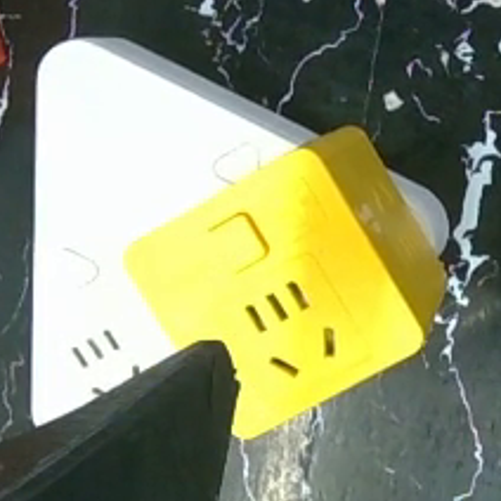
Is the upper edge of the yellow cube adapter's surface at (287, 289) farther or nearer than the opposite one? Nearer
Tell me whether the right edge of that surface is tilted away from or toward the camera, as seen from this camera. Toward
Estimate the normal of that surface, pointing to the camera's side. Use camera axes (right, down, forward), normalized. (-0.30, 0.22, -0.93)
